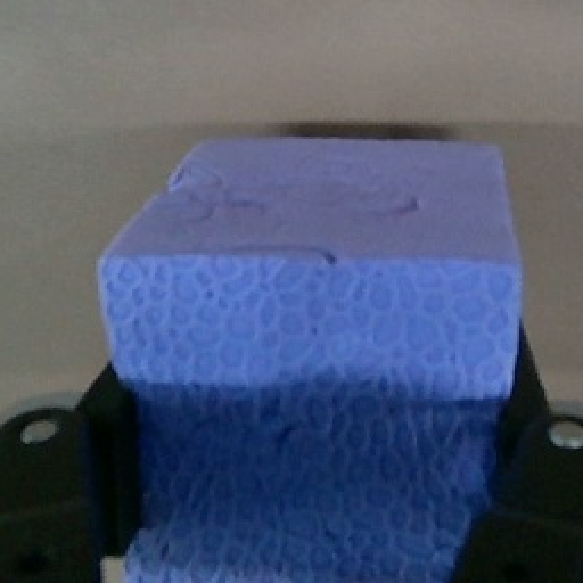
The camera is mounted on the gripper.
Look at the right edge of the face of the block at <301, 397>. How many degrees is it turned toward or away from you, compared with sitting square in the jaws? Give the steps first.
Normal (right, down, forward): x=-0.14, y=0.45, z=-0.88
Line between the fingertips: x=0.99, y=0.00, z=-0.11
Result: 2° toward me
